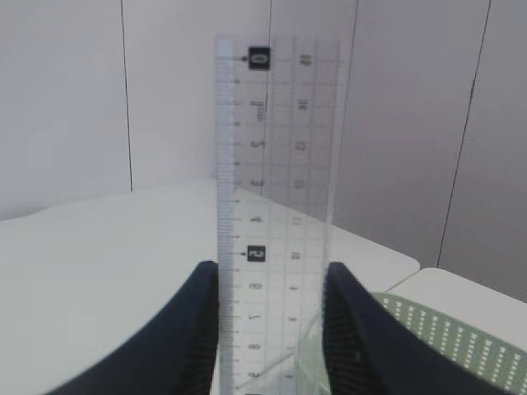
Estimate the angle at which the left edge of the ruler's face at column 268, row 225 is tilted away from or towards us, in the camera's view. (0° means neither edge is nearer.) Towards us by 2°
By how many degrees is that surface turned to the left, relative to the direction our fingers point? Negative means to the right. -2
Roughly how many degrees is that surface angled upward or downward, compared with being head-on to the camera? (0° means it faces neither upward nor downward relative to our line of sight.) Downward by 24°
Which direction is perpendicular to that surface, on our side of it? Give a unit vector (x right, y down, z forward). (0.02, 0.35, -0.94)
